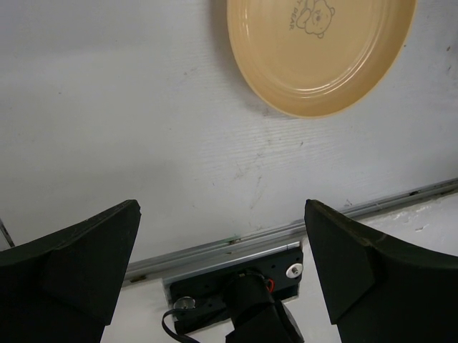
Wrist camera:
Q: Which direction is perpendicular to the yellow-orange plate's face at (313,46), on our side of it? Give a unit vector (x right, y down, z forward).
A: [0.30, 0.38, -0.87]
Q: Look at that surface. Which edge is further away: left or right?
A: The right edge.
